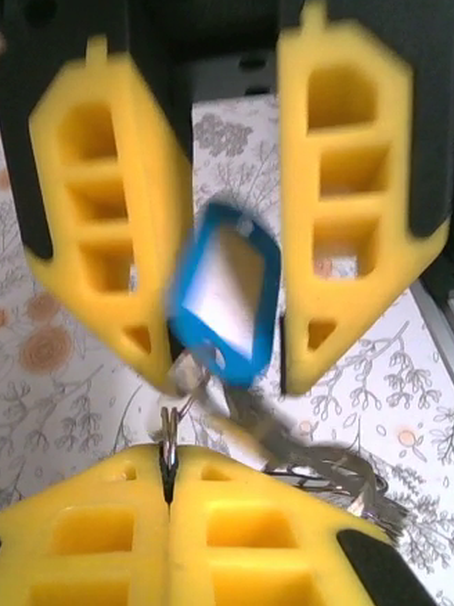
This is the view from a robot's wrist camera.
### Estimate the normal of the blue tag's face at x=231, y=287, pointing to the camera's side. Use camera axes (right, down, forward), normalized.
x=0.52, y=-0.30, z=-0.80

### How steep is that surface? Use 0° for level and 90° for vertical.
39°

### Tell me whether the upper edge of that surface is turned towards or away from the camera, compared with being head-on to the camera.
away from the camera

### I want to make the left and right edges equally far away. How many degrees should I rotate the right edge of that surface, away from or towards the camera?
turn it 34° towards the camera

